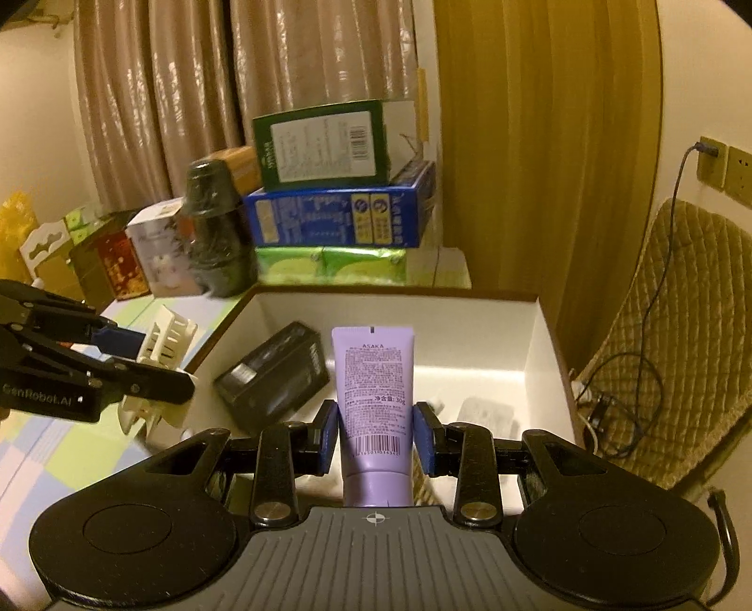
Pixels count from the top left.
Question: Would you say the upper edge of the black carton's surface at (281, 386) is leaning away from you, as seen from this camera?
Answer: No

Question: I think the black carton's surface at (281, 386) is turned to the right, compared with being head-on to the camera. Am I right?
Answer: Yes

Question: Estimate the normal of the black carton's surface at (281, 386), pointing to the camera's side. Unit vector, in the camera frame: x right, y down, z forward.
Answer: [0.80, 0.23, -0.55]

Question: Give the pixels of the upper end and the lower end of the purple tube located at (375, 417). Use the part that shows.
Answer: (373, 326) and (377, 507)

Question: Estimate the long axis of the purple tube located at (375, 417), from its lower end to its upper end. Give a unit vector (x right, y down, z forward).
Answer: [-0.02, -0.83, 0.56]

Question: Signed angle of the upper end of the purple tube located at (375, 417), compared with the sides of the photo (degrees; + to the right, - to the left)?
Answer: -1

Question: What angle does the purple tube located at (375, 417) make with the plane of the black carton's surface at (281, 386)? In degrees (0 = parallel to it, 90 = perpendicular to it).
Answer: 31°

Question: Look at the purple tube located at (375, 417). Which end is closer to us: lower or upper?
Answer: The lower end

